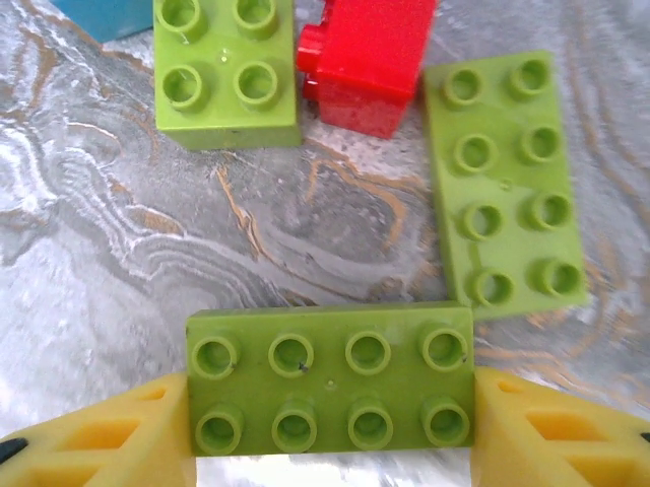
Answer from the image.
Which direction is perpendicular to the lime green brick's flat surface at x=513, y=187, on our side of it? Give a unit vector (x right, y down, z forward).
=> [-0.05, 0.00, -1.00]
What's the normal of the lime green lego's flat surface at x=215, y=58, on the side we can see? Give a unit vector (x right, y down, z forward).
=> [-0.04, -0.01, -1.00]
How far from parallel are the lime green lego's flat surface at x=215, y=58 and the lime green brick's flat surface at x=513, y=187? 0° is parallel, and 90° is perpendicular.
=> 1°.
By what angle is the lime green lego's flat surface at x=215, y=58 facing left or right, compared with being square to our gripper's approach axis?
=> Left by 2°.
